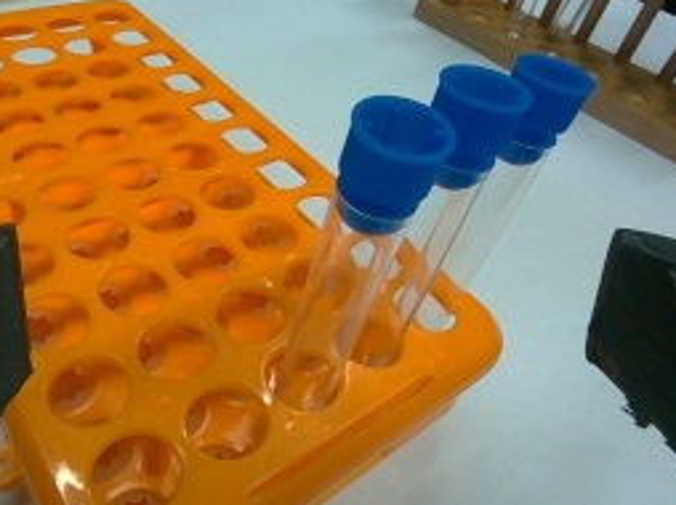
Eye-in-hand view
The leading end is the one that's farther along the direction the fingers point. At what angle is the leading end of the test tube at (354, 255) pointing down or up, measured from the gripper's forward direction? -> Down by 64 degrees
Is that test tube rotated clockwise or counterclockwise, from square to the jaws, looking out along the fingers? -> Clockwise
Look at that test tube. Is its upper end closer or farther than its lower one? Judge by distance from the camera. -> Closer
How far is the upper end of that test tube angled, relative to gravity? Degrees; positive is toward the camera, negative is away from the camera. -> 1
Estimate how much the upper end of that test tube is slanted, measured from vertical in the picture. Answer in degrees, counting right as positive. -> 21
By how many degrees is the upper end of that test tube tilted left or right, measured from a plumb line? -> Right by 1 degree
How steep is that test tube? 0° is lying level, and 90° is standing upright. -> 89 degrees
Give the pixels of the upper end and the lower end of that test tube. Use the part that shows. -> (411, 100) and (296, 409)
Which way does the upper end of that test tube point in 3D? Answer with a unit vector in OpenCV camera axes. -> x=0.23, y=-0.68, z=-0.70
